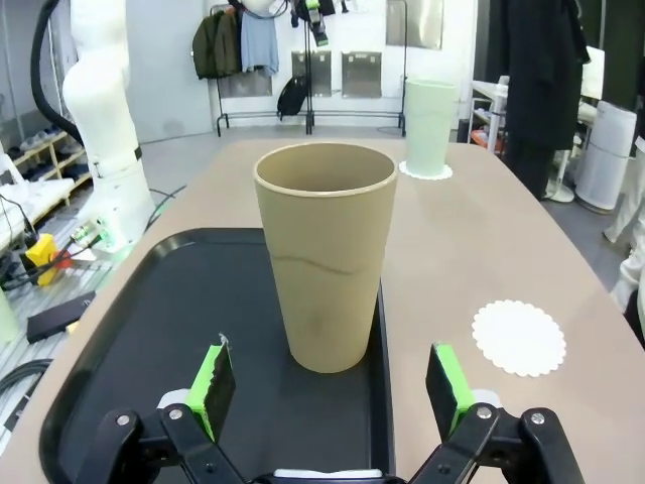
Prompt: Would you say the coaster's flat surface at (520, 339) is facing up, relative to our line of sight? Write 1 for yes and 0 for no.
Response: 1

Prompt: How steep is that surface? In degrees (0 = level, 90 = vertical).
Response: 0 deg

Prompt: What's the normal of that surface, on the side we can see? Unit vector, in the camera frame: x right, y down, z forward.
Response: [-0.01, -0.84, -0.54]

